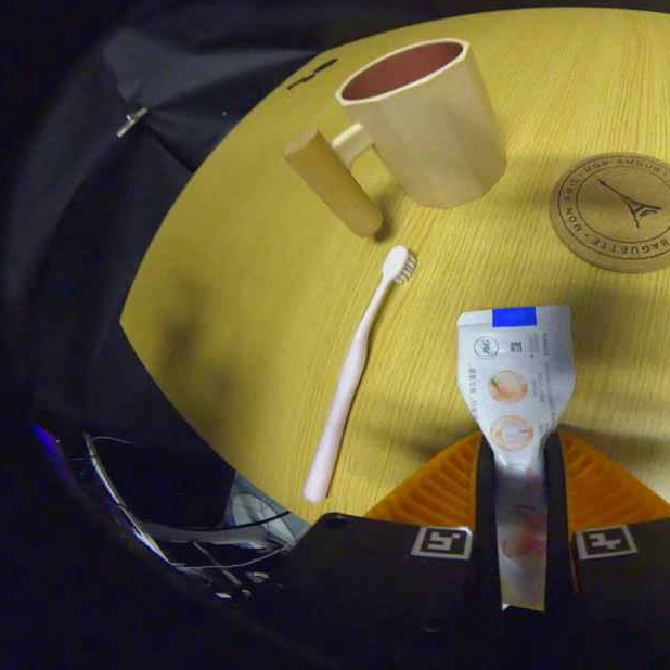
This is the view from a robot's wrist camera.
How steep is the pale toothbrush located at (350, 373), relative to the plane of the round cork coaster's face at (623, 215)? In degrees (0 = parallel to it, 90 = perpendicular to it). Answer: 0°
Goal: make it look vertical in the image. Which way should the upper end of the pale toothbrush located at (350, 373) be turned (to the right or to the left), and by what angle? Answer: turn it left by 19°
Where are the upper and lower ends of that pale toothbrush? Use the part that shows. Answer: (403, 246) and (315, 503)
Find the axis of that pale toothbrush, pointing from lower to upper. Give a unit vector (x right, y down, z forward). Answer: [0.35, -0.94, -0.02]
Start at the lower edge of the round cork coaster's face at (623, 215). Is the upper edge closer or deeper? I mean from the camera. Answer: deeper
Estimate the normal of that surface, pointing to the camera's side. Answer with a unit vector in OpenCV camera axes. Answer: [-0.65, -0.23, -0.72]
